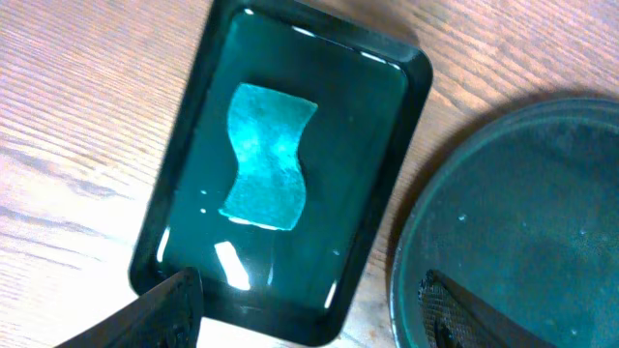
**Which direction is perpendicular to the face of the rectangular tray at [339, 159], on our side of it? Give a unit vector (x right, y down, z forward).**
(0.08, 0.09, -0.99)

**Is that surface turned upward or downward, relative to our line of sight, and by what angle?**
downward by 3°

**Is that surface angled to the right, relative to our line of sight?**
yes

